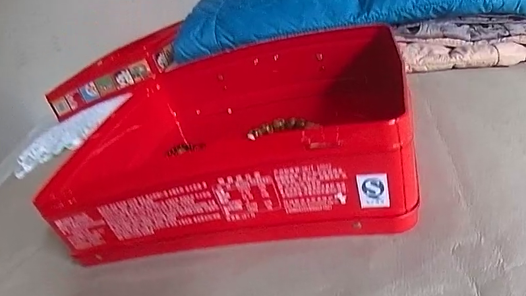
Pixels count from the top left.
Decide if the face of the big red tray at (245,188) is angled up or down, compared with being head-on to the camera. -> down
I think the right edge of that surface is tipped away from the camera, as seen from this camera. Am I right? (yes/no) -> no
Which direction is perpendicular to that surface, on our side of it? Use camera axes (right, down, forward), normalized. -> (-0.21, 0.48, -0.85)
